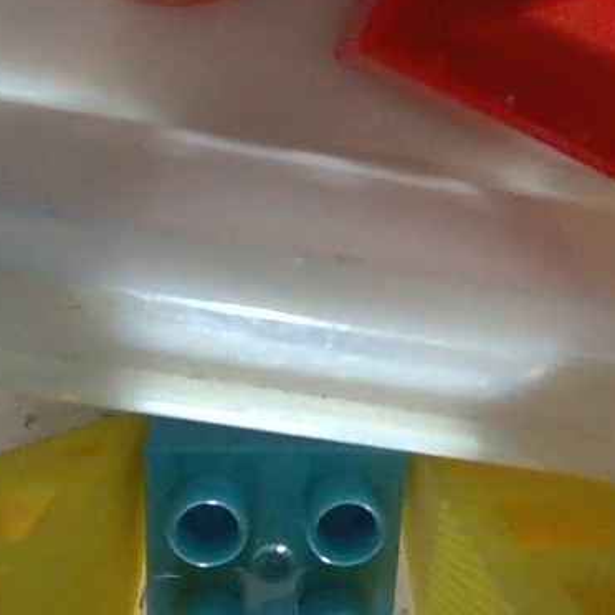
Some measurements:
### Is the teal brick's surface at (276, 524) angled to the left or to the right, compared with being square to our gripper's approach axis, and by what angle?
right by 3°

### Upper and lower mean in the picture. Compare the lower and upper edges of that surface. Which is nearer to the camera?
upper

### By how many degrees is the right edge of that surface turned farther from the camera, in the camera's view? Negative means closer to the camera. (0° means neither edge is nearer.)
3

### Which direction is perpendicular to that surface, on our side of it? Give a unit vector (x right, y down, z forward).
[0.09, 0.28, -0.96]

